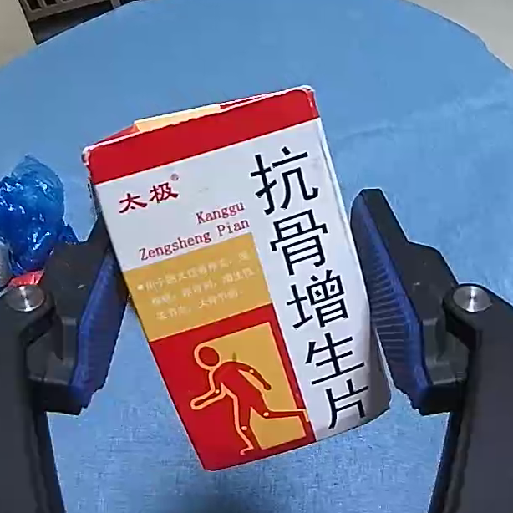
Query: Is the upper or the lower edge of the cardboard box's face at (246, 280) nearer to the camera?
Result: Upper.
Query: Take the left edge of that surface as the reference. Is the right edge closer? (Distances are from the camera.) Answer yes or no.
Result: No.
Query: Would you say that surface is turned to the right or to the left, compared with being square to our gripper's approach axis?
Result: Right.
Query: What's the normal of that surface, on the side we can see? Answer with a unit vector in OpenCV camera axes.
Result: [0.18, 0.18, -0.97]
